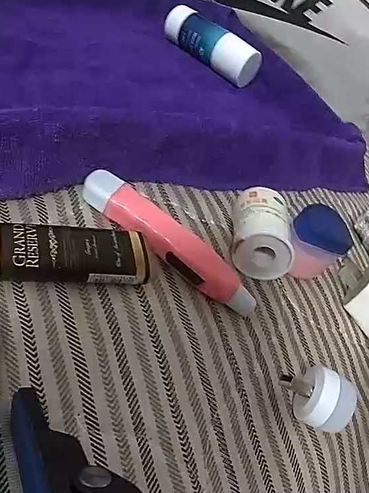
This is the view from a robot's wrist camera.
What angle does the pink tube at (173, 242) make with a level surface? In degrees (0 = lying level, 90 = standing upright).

2 degrees

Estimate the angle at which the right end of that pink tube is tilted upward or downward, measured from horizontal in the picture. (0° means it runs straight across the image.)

40 degrees down

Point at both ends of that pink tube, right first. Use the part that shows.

(252, 313) and (87, 176)

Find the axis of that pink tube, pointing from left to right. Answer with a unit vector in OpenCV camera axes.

x=0.78, y=0.62, z=0.01

